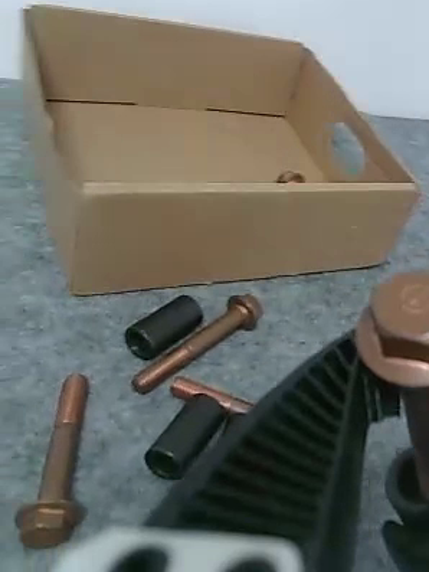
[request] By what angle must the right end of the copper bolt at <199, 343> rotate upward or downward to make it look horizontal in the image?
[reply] turn it 35° downward
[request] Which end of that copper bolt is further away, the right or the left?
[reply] the right end
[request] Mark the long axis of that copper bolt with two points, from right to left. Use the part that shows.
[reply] <259, 302> and <134, 389>
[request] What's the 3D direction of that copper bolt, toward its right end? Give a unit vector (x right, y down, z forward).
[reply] (0.70, -0.45, 0.56)
